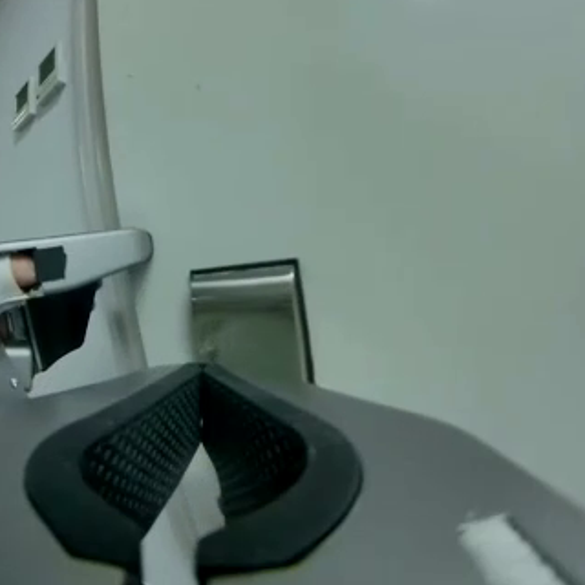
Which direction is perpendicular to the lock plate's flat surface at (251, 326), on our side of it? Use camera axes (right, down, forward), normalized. x=-0.17, y=0.22, z=-0.96
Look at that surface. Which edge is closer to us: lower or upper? Upper.
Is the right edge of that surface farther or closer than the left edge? Closer.
